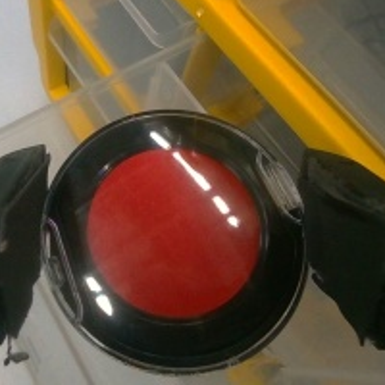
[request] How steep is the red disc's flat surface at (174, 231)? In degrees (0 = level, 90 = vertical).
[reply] 7 degrees
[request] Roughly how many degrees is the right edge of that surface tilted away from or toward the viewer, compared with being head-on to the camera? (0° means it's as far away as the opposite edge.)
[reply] away from the viewer by 5 degrees
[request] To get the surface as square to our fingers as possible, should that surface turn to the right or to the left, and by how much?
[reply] turn it to the right by 1 degree
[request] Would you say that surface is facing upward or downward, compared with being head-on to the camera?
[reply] upward
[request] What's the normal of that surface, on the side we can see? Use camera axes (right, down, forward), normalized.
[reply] x=0.13, y=-0.37, z=-0.92
